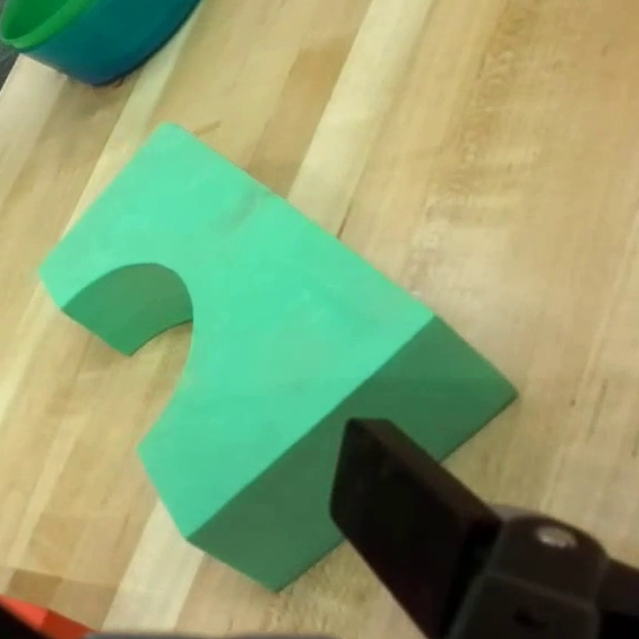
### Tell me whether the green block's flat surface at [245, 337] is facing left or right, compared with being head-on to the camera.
Left

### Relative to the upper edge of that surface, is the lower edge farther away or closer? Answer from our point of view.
Closer

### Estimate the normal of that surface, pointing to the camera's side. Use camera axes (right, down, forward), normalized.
(-0.55, -0.48, -0.69)

